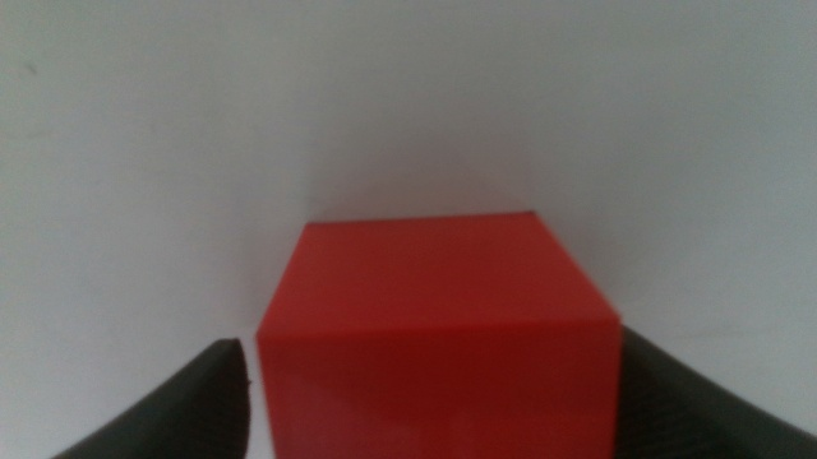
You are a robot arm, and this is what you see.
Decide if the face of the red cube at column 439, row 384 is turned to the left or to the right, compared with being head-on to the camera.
to the right
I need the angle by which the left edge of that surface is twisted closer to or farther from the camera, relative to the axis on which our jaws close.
6° closer to the camera
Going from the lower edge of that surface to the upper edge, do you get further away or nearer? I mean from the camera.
nearer
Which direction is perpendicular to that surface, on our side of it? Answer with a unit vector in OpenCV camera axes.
[0.11, 0.26, -0.96]
